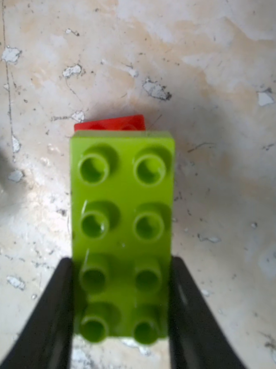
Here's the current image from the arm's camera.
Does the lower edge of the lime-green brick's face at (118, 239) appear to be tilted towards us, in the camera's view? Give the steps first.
Normal (right, down, forward): x=0.06, y=0.28, z=-0.96
Result: no
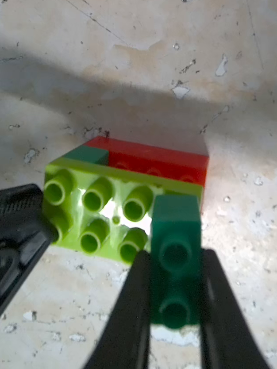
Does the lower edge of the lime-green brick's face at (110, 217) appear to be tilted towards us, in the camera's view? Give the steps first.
Normal (right, down, forward): x=-0.23, y=0.35, z=-0.91
Result: no
